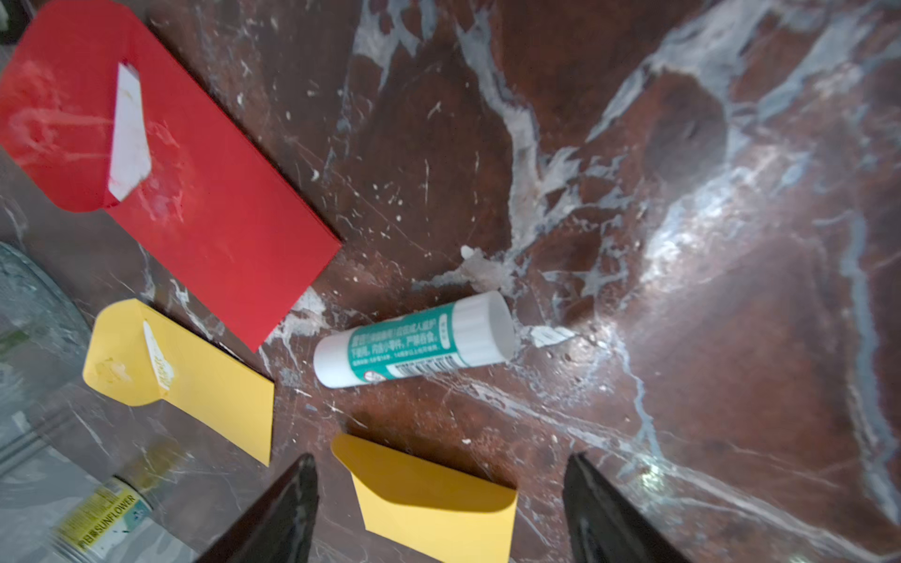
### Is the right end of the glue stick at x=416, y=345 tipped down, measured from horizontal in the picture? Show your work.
Ends: right x=512, y=324; left x=314, y=368
Result: nope

